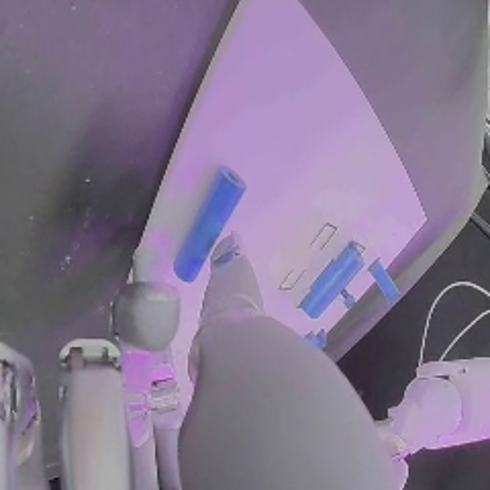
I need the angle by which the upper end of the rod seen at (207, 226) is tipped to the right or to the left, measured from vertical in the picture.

Right by 28 deg

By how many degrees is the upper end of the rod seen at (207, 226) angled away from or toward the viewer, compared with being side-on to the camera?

Toward by 28 deg

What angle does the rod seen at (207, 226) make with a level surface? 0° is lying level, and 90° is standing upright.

2 deg

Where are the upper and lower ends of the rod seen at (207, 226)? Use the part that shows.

(235, 175) and (180, 277)

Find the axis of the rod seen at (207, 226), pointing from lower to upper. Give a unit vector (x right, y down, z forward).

x=0.57, y=-0.71, z=-0.42

